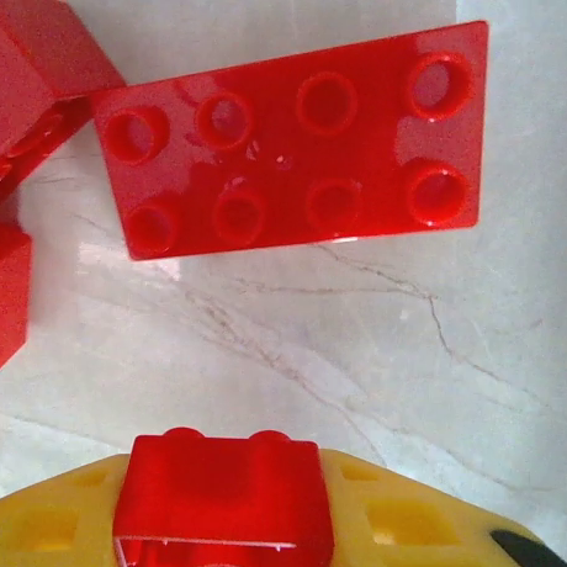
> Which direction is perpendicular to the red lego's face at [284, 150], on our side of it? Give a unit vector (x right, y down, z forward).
[-0.03, 0.35, -0.94]
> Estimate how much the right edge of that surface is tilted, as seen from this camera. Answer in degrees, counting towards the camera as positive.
2
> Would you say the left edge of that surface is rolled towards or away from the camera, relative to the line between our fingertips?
Away from the camera.
